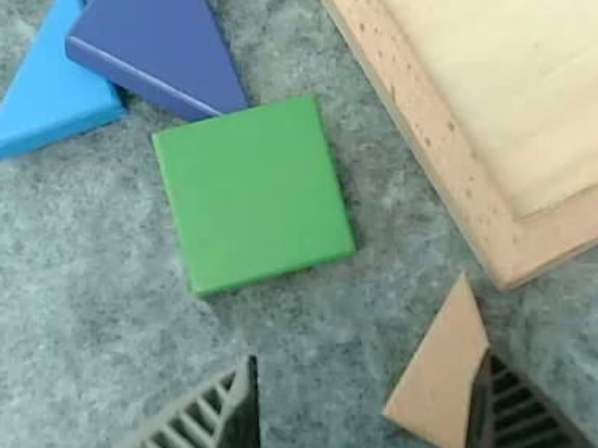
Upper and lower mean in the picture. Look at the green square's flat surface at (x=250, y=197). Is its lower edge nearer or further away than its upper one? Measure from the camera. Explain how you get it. Normal (right, down, forward): x=-0.01, y=-0.18, z=-0.98
Result: nearer
